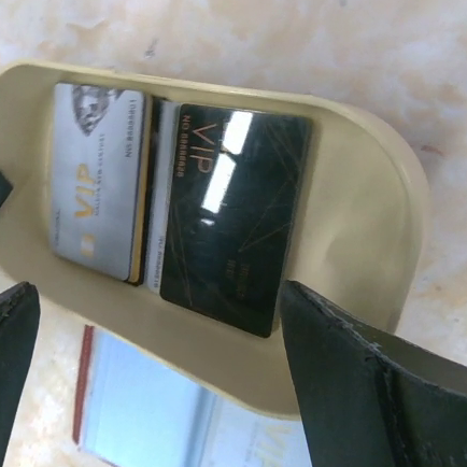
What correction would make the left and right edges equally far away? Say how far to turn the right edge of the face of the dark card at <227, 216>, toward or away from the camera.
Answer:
Turn it away from the camera by 27 degrees.
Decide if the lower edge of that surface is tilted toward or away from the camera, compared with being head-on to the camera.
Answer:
Away.
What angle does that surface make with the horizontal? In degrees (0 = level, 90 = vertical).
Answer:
8 degrees.
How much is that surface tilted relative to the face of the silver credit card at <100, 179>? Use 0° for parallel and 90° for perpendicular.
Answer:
3 degrees.
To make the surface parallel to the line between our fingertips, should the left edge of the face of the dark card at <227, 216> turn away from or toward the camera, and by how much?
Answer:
Turn it toward the camera by 34 degrees.
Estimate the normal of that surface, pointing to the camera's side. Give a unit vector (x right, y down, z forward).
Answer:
(-0.44, 0.20, -0.87)
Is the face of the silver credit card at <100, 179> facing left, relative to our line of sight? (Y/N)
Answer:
Y
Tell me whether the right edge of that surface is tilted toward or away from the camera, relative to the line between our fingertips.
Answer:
Toward.
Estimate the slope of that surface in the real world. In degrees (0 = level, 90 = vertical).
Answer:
5 degrees.
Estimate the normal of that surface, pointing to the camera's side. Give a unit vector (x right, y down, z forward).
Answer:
(-0.40, 0.18, -0.90)
